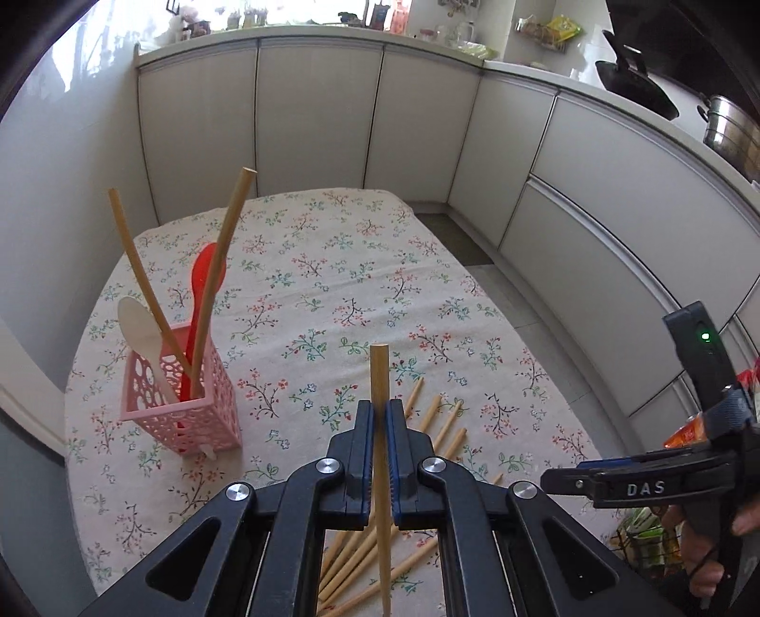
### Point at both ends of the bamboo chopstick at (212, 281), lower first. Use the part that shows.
(193, 398) and (250, 169)

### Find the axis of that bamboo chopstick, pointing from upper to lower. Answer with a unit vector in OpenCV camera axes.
[-0.47, 0.81, 0.34]

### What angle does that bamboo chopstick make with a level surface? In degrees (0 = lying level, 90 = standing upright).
61 degrees.

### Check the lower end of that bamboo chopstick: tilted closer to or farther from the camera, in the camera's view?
Farther.

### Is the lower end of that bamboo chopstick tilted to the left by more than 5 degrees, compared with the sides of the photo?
Yep.

